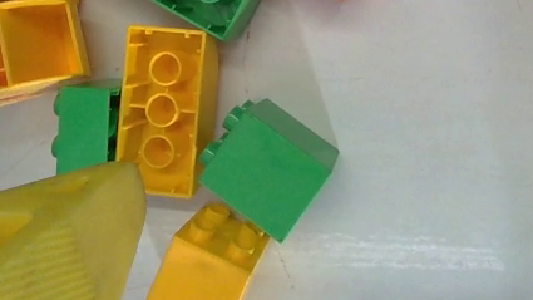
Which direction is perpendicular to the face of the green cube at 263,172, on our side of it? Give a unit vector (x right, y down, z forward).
(-0.23, 0.22, -0.95)
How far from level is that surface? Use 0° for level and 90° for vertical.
1 deg
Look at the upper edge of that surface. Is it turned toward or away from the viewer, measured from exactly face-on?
Toward
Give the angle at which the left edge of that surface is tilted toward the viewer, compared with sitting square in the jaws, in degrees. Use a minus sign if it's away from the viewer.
-4
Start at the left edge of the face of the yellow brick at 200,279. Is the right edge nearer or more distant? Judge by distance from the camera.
Nearer
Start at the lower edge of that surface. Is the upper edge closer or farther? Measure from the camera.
Closer
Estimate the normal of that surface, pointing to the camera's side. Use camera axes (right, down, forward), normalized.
(-0.22, 0.21, -0.95)
